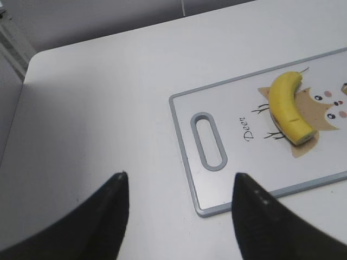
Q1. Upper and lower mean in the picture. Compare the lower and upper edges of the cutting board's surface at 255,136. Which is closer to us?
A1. the lower edge

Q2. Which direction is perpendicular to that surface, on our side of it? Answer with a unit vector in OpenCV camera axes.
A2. [-0.17, -0.52, -0.84]

